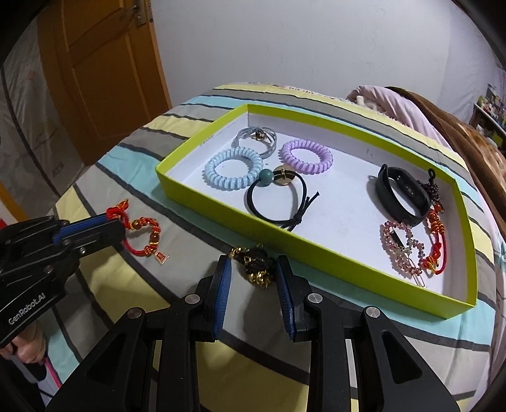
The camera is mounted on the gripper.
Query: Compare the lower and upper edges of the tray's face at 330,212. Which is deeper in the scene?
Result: The upper edge.
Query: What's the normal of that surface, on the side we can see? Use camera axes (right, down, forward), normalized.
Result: (-0.05, -0.63, -0.78)
